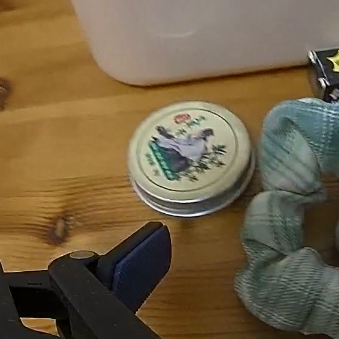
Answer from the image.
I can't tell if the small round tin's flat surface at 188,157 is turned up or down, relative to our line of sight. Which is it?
up
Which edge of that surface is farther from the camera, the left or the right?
left
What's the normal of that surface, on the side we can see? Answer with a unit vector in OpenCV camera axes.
(-0.18, -0.52, -0.83)
